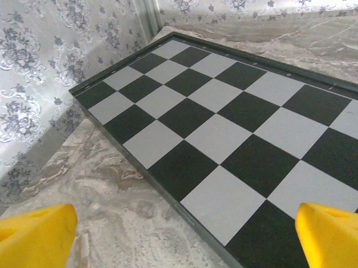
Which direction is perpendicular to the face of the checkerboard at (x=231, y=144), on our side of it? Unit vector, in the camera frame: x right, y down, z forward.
(-0.20, -0.67, -0.72)
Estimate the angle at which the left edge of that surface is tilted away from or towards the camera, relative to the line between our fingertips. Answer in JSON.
{"direction": "away", "degrees": 10}
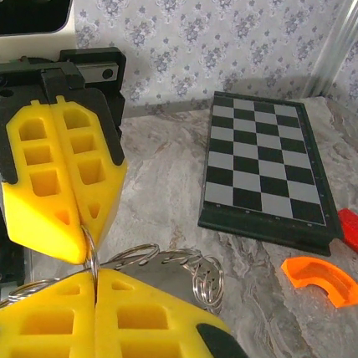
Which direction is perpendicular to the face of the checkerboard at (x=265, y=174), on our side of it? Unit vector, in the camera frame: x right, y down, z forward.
(0.15, -0.73, -0.67)
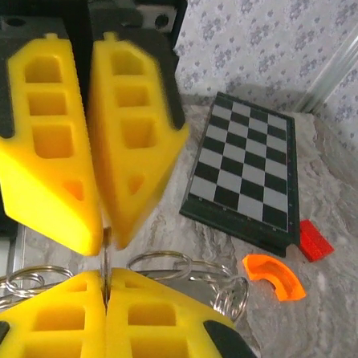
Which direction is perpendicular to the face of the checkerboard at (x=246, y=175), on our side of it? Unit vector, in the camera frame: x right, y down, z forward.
(0.32, -0.64, -0.70)
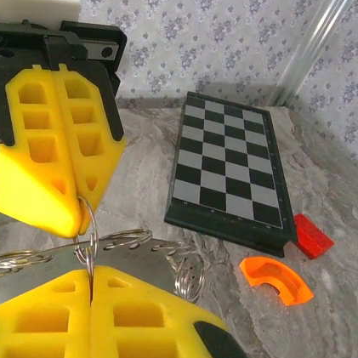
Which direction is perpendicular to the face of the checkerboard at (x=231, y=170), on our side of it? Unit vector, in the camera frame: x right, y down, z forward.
(0.29, -0.71, -0.65)
